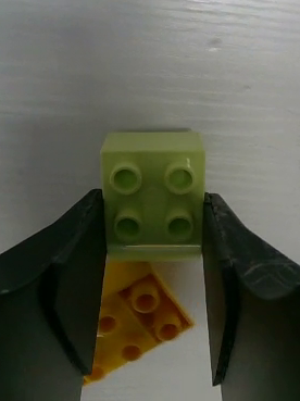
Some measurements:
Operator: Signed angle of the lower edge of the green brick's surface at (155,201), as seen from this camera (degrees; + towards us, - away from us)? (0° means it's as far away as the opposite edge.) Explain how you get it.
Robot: Normal (right, down, forward): x=-0.02, y=0.38, z=-0.93
Result: -22
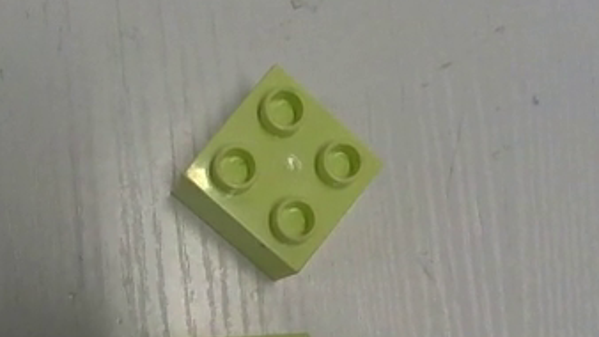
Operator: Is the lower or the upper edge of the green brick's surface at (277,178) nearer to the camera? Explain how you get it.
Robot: Normal (right, down, forward): x=0.24, y=-0.23, z=-0.94
Result: the lower edge
